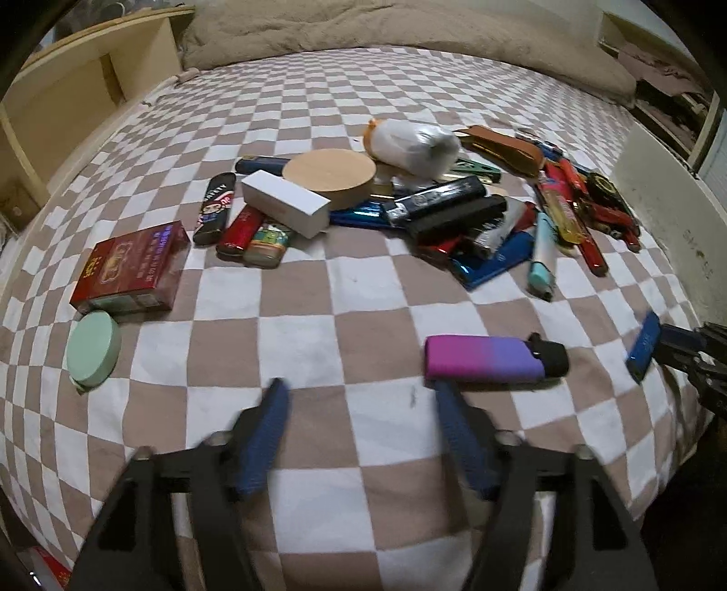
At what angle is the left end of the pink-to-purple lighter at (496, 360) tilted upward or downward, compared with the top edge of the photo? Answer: Up by 3 degrees.
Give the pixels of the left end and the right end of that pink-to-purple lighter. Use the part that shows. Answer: (423, 355) and (569, 363)
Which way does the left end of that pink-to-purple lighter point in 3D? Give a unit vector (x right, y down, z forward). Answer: x=-0.99, y=-0.09, z=0.05
